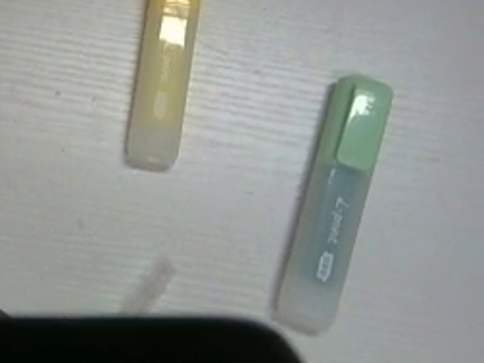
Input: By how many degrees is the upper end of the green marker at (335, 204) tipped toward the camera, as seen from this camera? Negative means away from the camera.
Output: -10
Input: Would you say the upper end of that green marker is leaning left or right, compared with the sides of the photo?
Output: Right.
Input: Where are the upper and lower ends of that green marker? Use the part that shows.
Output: (370, 77) and (300, 330)
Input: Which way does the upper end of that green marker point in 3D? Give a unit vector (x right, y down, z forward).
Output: x=0.28, y=-0.95, z=0.17
